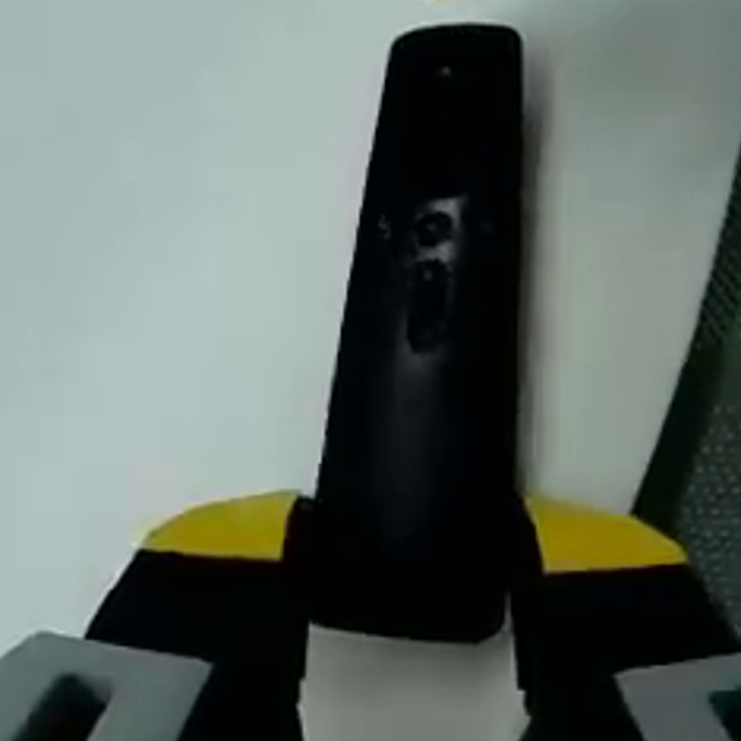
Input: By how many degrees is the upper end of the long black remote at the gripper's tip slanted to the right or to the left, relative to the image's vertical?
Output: 6° right
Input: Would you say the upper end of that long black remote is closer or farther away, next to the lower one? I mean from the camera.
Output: Farther away
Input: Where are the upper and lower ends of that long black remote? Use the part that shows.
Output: column 461, row 23 and column 400, row 638
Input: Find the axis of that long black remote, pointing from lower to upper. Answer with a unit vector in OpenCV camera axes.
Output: (0.13, -0.97, 0.22)
